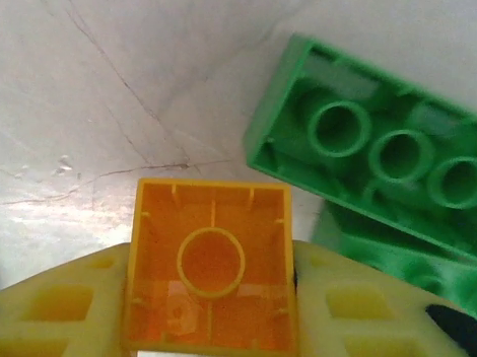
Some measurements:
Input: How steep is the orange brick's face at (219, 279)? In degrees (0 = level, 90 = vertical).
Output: 48 degrees
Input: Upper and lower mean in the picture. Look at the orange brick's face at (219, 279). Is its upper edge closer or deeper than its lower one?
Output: deeper
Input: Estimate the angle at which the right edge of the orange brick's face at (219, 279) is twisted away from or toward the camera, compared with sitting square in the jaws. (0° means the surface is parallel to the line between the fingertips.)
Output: toward the camera by 3 degrees
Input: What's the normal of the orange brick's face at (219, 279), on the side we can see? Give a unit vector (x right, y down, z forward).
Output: [0.02, -0.40, -0.92]
